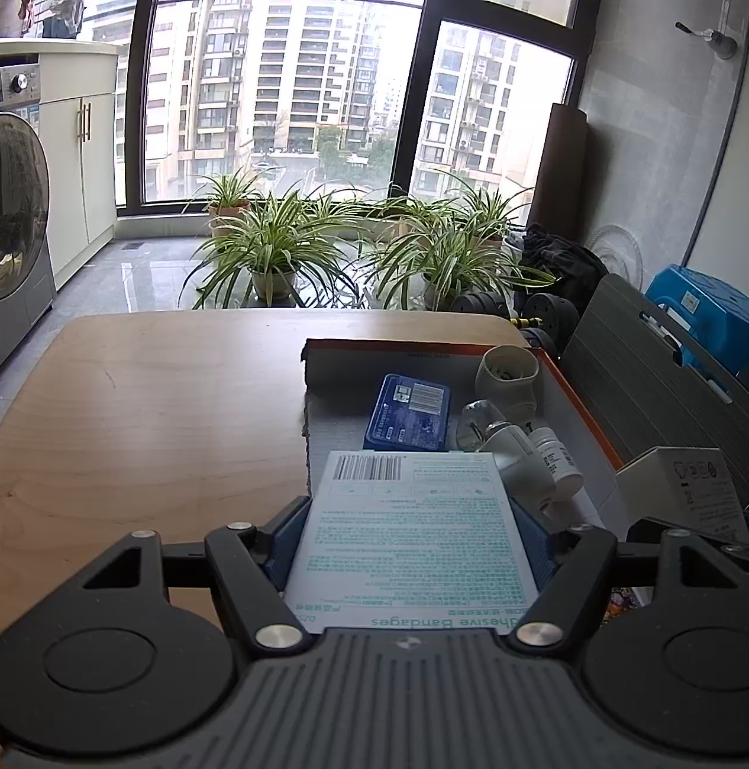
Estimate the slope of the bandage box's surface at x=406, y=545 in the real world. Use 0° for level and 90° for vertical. 13°
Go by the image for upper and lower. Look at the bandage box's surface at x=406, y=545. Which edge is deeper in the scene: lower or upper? Upper
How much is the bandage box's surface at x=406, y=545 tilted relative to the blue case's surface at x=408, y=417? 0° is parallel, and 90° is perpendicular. 14°
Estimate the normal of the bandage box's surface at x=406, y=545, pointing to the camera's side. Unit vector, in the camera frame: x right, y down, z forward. (-0.02, -0.90, -0.43)
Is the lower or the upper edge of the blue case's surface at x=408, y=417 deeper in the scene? Upper
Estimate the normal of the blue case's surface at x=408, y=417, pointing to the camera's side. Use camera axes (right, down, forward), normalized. (0.10, -0.79, -0.60)
